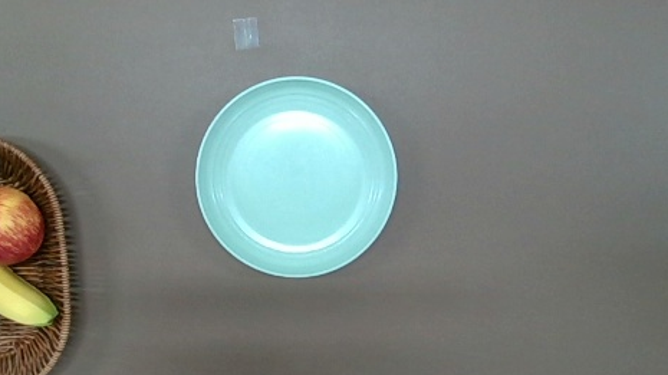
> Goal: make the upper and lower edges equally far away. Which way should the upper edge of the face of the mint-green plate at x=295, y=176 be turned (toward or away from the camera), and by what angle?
Turn it 2 degrees away from the camera.
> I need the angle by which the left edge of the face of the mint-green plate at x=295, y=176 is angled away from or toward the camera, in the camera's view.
1 degree toward the camera.
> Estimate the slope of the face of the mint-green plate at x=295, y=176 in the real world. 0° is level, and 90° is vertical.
1 degree.
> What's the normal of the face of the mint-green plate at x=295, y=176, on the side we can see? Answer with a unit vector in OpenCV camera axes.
(0.08, 0.05, -1.00)
